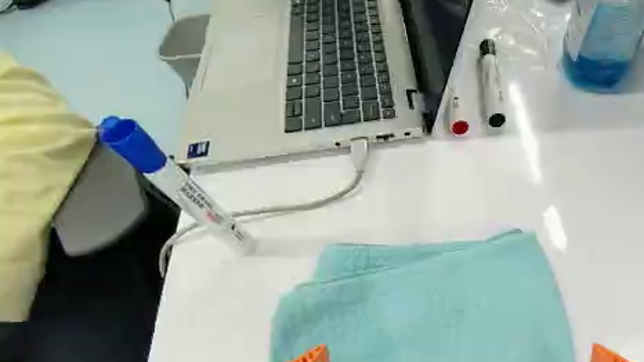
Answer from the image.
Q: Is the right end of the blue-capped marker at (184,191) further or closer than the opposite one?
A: Further.
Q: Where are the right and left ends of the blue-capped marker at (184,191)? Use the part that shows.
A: (249,248) and (105,118)
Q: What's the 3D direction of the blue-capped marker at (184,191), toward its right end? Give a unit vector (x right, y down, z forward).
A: (0.31, 0.64, 0.70)
